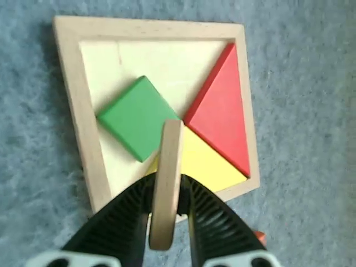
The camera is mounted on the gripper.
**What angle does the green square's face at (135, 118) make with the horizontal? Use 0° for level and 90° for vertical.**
0°

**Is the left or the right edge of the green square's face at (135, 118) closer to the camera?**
The left edge

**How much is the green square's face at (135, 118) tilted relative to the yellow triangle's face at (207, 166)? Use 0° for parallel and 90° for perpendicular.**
1°

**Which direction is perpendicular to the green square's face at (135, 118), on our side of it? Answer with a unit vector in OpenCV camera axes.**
(0.54, 0.07, -0.84)

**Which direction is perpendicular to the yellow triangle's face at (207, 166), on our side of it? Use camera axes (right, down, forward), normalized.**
(0.54, 0.08, -0.84)

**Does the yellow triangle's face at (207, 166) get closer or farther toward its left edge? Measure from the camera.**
Closer

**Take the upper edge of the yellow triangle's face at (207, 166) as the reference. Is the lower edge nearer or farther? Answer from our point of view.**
Farther

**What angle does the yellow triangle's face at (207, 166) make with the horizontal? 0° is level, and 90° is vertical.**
1°

